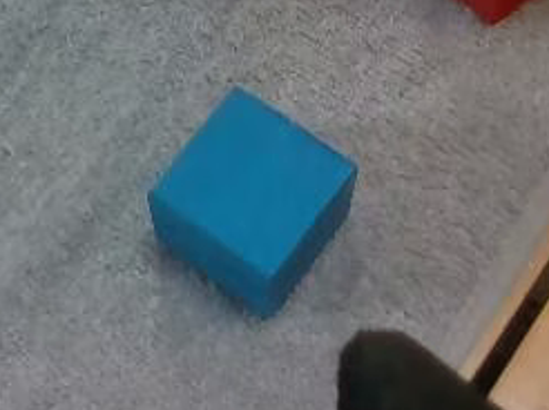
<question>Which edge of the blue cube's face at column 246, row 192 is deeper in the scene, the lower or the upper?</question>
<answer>upper</answer>
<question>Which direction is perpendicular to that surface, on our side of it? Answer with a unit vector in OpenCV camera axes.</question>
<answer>x=-0.01, y=-0.34, z=-0.94</answer>
